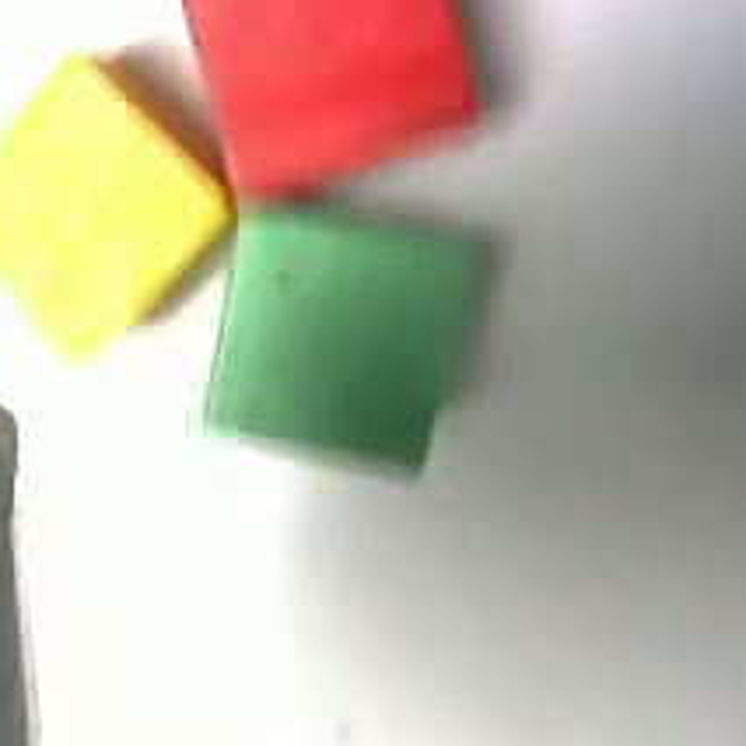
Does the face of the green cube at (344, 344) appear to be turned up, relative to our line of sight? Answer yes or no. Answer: No
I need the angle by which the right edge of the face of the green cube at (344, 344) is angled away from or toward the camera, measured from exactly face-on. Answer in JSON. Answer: {"direction": "away", "degrees": 1}
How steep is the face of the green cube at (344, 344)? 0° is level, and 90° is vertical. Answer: 3 deg
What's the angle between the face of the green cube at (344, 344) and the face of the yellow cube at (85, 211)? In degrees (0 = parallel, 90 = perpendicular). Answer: 3 deg
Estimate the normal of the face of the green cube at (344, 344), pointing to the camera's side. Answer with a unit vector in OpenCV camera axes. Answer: [0.03, 0.21, -0.98]
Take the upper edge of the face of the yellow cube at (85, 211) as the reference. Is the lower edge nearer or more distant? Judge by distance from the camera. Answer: More distant
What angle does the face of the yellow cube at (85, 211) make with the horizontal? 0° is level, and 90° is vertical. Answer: 3 deg
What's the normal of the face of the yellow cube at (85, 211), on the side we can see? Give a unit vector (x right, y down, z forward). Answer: [0.00, 0.25, -0.97]
